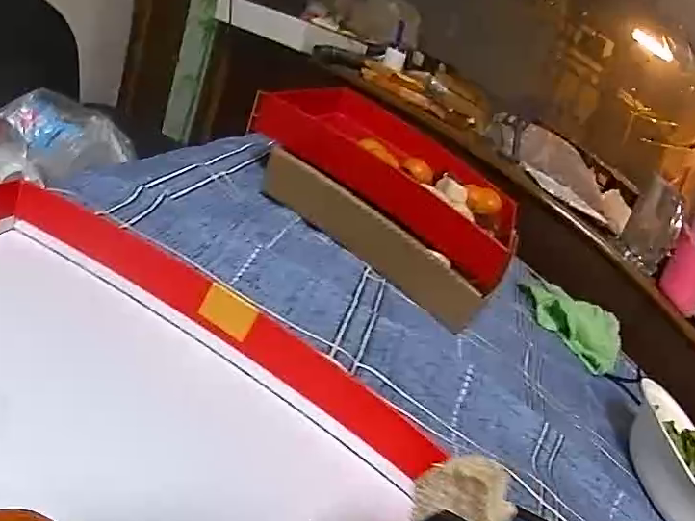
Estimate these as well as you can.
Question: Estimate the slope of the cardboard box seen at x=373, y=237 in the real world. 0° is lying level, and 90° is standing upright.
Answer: 0 degrees

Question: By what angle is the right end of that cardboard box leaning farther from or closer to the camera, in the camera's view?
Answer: closer to the camera by 10 degrees

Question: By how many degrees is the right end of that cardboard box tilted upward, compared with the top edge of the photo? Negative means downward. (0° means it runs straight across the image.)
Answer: -36

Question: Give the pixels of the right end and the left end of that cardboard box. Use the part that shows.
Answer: x=474, y=319 and x=264, y=164

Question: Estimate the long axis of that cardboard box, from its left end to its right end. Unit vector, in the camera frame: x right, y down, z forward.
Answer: x=0.81, y=0.56, z=-0.18

